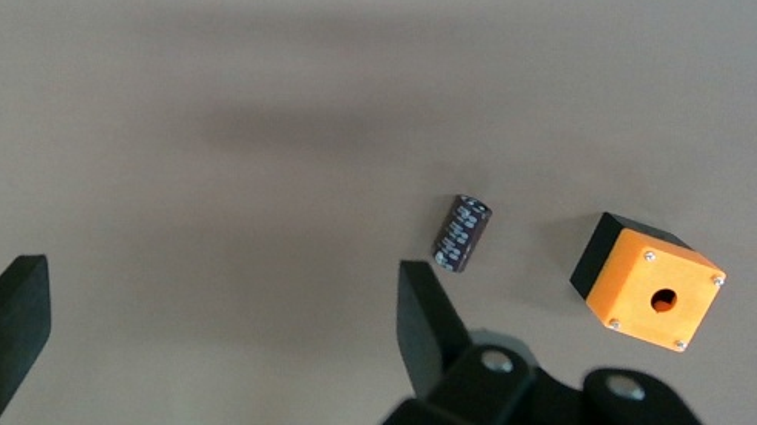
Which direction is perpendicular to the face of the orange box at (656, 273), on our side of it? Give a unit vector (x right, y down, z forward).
(0.13, 0.42, -0.90)

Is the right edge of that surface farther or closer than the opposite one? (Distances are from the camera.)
Farther

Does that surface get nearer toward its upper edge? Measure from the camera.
Yep

